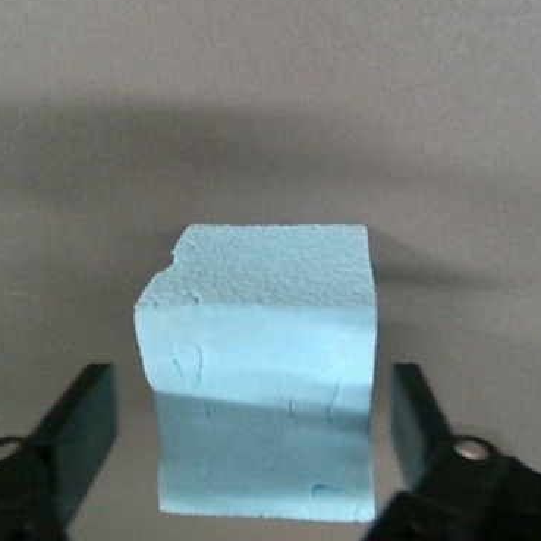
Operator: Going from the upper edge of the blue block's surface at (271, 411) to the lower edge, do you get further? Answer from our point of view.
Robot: Yes.
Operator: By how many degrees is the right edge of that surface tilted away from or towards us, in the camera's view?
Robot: 6° towards us.
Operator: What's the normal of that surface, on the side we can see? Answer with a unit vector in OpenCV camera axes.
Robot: x=-0.09, y=0.40, z=-0.91
